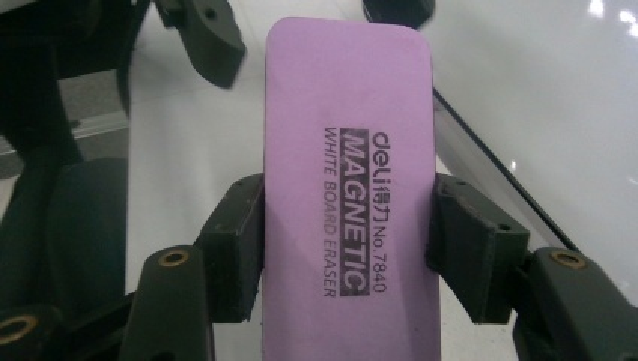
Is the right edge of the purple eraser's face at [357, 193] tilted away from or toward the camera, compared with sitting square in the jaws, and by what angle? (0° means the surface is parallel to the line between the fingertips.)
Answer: 8° away
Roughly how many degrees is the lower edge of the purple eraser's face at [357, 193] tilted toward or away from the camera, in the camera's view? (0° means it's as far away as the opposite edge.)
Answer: 0°
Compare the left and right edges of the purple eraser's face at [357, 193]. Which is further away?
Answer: right
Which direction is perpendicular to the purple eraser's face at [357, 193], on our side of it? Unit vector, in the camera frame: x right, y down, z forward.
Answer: [0.15, -0.04, -0.99]
